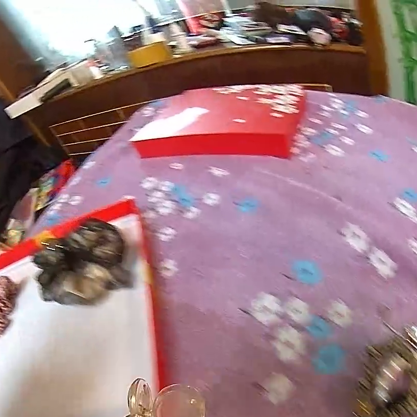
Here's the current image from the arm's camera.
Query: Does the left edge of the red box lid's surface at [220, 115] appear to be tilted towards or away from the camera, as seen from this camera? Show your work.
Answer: Normal (right, down, forward): [-0.23, -0.76, -0.60]
Result: away
